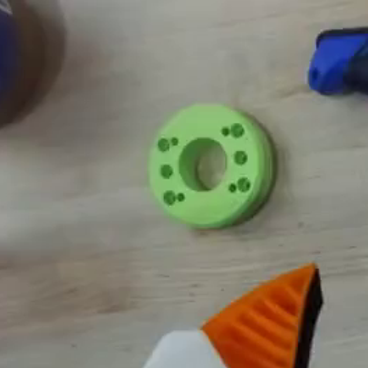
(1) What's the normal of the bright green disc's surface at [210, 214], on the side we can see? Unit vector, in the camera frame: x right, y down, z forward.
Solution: (-0.58, -0.13, -0.81)
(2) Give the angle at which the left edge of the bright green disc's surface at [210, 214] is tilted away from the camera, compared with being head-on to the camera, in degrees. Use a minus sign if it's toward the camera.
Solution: 33
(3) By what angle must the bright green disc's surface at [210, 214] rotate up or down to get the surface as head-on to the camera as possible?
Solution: Turn it 5 deg down.
